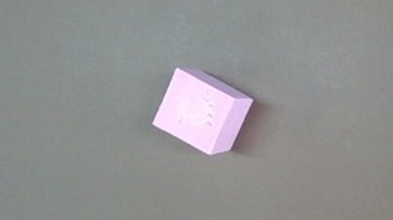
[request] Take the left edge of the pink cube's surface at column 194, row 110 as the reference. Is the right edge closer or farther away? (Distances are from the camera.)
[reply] closer
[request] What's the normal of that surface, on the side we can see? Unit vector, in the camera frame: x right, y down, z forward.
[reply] [-0.39, 0.04, -0.92]
